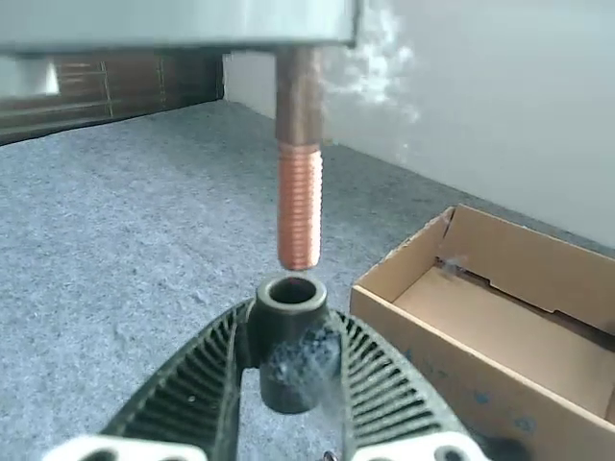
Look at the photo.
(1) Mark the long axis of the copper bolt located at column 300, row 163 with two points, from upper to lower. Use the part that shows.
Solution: column 299, row 47 and column 301, row 270
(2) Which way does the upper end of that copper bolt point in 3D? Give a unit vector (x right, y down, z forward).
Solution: x=0.00, y=-0.95, z=-0.32
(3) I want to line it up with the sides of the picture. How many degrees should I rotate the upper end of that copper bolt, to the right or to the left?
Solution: 0°
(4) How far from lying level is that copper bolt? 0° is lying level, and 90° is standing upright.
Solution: 76°
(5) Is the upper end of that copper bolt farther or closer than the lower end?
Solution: Closer
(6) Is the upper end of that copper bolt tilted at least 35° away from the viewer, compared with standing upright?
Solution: No
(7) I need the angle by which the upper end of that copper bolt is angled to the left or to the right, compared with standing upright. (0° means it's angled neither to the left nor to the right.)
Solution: 2° left
